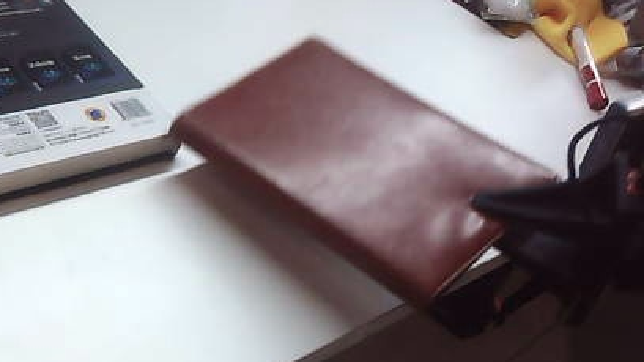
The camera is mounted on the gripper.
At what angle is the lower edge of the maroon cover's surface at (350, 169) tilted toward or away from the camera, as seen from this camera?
toward the camera by 49°
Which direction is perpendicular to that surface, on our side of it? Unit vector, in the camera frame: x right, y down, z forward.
(0.25, -0.72, -0.65)
